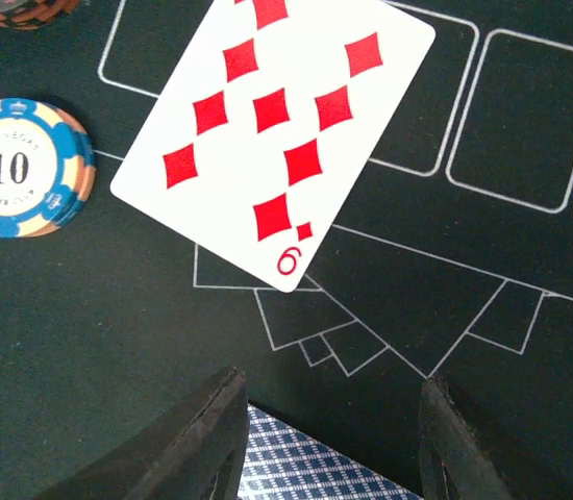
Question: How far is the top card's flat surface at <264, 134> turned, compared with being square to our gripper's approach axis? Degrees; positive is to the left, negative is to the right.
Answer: 3

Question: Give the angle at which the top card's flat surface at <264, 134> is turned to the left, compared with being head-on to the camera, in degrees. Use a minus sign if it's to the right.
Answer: 14

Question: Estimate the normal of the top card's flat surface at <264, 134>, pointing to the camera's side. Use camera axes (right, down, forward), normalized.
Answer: (-0.18, -0.06, -0.98)

